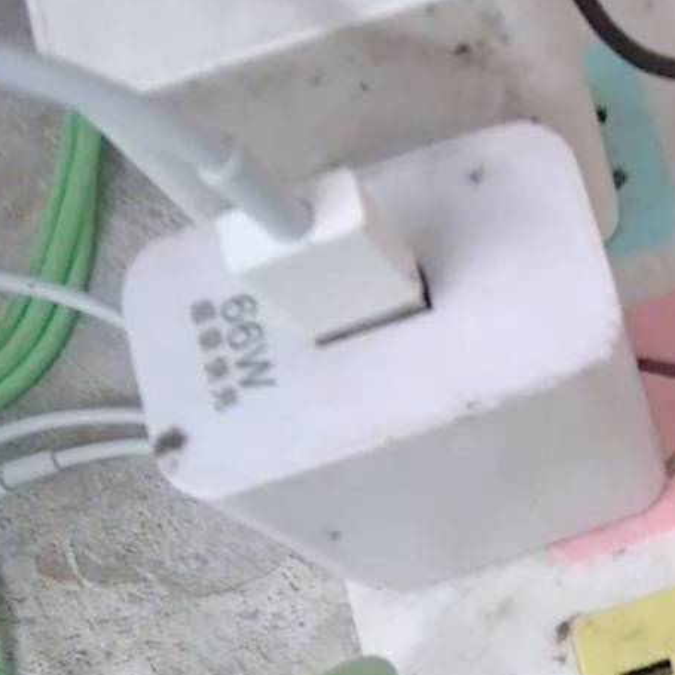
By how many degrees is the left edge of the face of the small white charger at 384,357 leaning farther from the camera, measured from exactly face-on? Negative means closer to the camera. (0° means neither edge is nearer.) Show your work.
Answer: Normal (right, down, forward): x=-0.39, y=-0.38, z=-0.84
Result: 23
